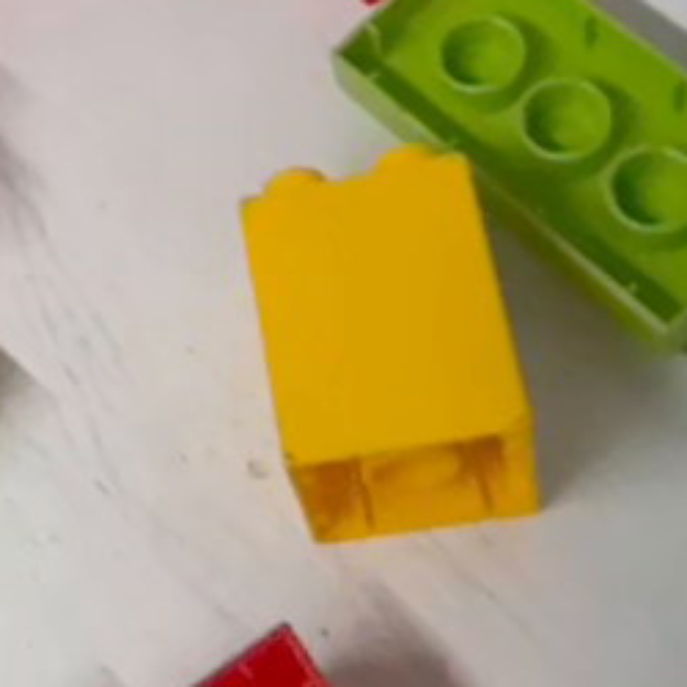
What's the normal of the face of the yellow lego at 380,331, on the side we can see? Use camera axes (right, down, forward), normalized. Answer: x=-0.12, y=-0.39, z=-0.91
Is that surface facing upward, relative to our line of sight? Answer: yes
